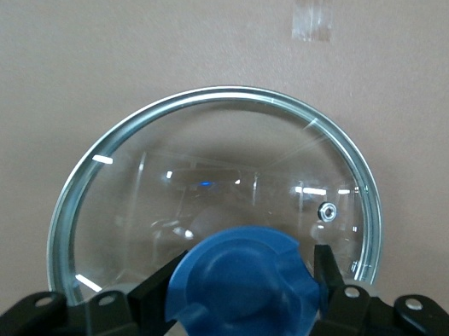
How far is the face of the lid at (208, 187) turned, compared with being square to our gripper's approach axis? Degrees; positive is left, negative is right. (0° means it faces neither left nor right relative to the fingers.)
-3
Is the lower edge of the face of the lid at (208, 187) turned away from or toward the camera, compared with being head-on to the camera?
Away.
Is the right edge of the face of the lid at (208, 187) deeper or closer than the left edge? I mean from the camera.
Closer.
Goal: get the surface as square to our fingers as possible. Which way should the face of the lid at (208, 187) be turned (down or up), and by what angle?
Turn it down by 2 degrees.
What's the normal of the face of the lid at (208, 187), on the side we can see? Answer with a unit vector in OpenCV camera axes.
[-0.10, 0.15, -0.98]
